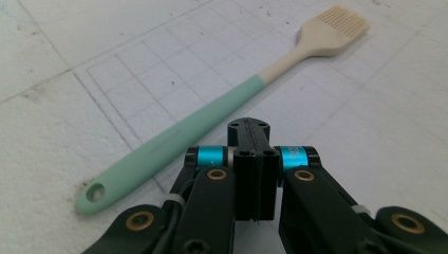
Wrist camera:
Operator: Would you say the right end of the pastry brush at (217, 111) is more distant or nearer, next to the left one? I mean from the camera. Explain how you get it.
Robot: Ends: right (360, 10); left (76, 210)
Axis, left to right (right, down, forward): (0.75, -0.56, 0.36)
Result: More distant.
